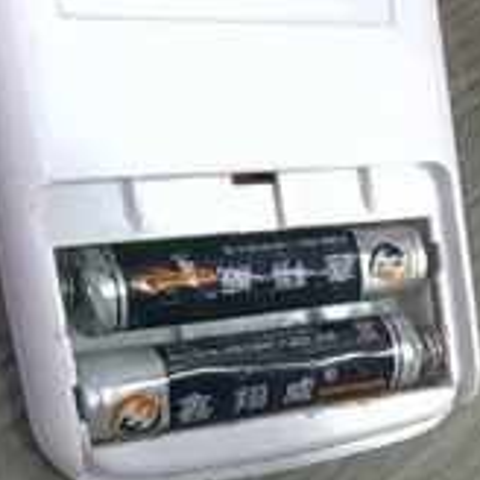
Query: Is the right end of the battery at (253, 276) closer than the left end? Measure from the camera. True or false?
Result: False.
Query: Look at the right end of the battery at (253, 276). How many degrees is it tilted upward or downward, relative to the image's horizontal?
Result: Up by 7°.
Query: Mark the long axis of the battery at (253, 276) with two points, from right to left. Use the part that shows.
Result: (429, 255) and (63, 298)
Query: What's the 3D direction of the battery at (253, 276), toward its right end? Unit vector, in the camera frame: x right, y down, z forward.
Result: (0.91, -0.11, 0.40)
